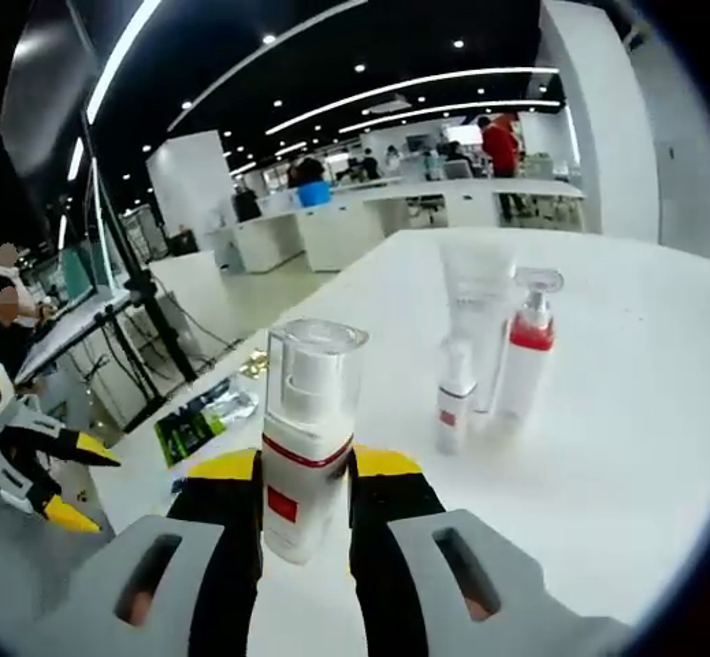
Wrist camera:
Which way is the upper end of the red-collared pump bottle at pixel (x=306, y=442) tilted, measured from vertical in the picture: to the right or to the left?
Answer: right
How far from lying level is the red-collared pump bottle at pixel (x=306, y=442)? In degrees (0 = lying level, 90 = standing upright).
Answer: 64°
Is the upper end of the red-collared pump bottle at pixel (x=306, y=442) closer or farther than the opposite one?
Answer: closer
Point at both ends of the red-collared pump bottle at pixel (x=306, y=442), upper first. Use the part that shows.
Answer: (x=323, y=320) and (x=287, y=562)
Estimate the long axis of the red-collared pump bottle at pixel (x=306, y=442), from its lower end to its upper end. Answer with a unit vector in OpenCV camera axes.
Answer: (0.15, -0.96, -0.23)
